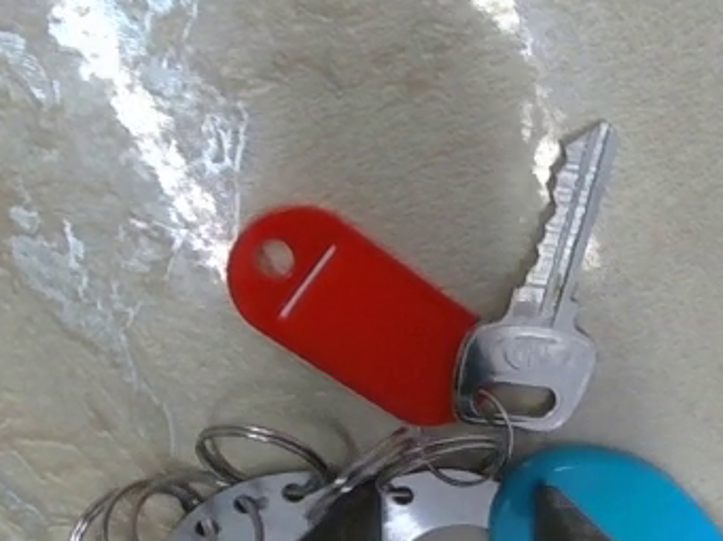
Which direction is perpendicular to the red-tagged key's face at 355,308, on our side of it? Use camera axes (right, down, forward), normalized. [0.06, 0.29, -0.96]
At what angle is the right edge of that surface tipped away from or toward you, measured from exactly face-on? away by 3 degrees
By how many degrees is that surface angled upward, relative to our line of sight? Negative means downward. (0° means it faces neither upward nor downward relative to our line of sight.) -19
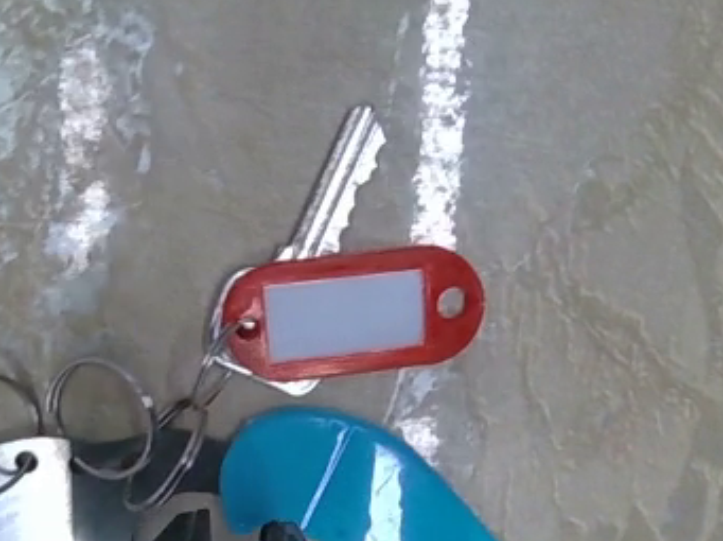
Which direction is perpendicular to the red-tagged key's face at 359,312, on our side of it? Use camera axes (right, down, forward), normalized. [0.21, 0.08, -0.97]
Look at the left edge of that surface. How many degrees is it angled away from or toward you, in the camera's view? toward by 12 degrees
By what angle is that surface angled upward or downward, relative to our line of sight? down by 8 degrees
